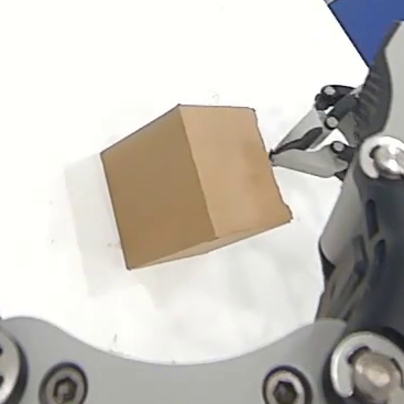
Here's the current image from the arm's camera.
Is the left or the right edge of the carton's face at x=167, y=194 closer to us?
the right edge
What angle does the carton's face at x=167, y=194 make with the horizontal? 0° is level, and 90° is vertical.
88°
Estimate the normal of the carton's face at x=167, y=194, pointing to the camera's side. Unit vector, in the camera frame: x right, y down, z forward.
x=-0.60, y=0.12, z=-0.79
